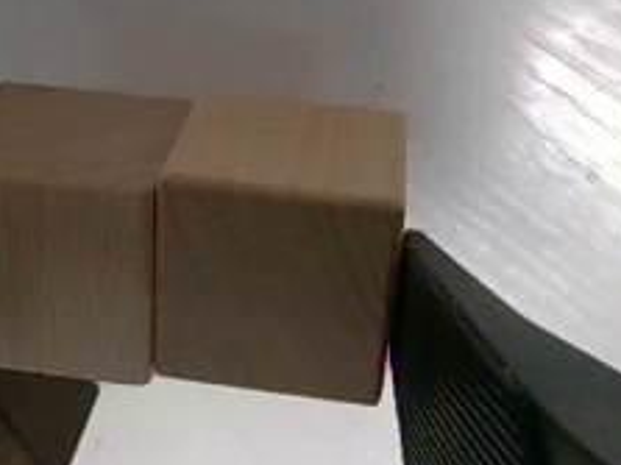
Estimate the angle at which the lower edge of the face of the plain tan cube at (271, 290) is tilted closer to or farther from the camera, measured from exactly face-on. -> farther by 30°
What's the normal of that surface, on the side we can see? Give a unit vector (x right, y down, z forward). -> x=-0.06, y=0.45, z=-0.89
